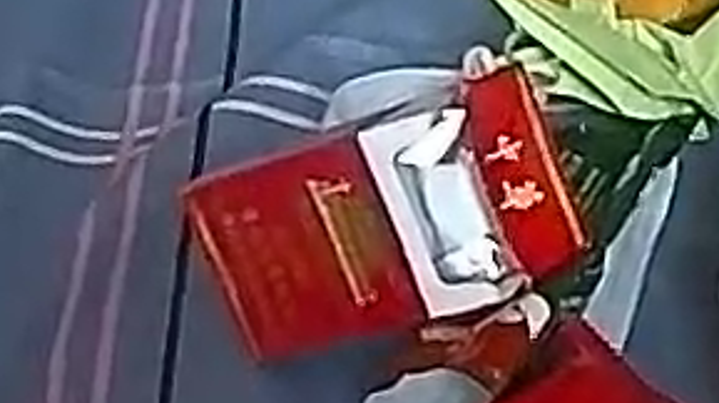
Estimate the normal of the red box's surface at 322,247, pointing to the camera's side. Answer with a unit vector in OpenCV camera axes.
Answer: x=-0.41, y=0.33, z=-0.85
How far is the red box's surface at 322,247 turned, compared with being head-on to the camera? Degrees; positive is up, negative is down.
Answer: -23
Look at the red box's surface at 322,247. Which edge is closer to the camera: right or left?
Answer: the right edge
